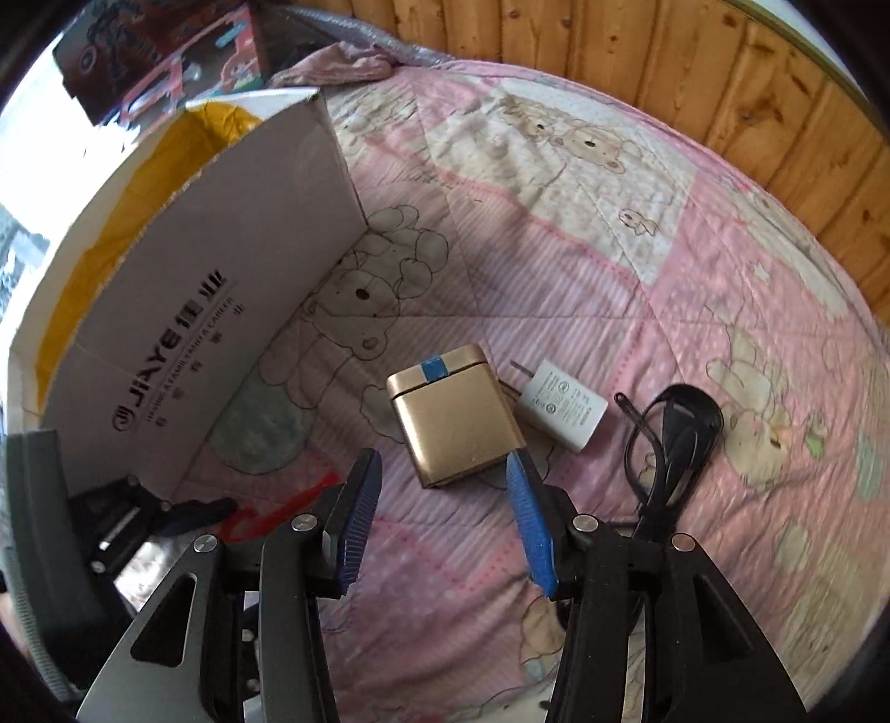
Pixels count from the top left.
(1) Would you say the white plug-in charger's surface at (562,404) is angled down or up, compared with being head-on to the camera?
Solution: up
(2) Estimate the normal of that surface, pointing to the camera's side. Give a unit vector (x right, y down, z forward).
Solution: (-0.11, -0.35, -0.93)
